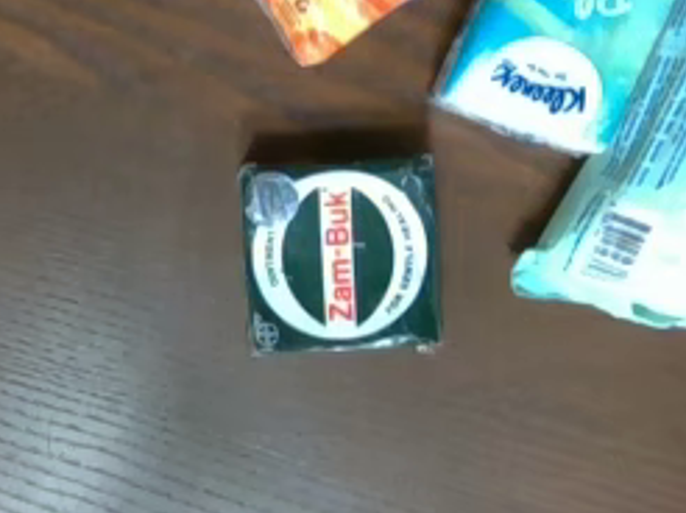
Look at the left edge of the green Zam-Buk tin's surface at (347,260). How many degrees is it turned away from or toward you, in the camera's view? 6° toward
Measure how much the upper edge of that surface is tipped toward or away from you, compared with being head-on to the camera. 8° toward
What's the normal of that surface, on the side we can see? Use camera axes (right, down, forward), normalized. [0.11, 0.13, -0.99]
